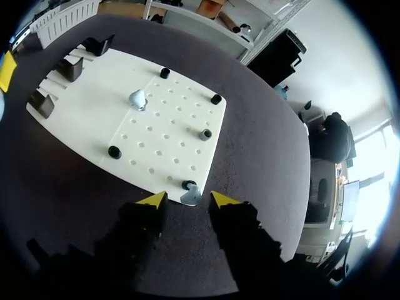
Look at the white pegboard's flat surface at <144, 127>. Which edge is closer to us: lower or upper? the lower edge
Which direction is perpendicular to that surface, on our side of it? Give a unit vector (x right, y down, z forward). x=0.42, y=-0.24, z=-0.88
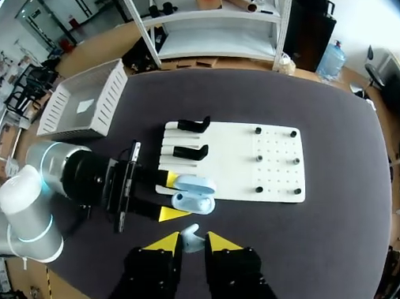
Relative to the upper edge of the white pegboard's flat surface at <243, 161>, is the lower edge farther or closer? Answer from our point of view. closer
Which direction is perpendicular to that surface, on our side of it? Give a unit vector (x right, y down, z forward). x=-0.14, y=-0.36, z=-0.92
